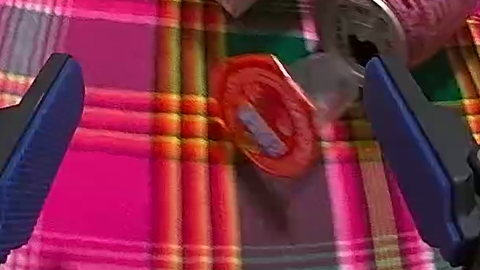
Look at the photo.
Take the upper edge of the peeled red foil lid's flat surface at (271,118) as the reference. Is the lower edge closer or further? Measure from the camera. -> further
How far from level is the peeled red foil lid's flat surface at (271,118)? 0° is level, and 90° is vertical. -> 75°
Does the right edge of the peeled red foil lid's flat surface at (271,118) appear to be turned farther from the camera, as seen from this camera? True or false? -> false
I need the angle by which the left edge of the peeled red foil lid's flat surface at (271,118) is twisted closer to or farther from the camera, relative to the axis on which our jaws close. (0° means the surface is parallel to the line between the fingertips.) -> farther by 46°
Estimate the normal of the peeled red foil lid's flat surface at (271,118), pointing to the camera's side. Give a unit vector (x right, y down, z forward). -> (-0.69, 0.41, -0.60)
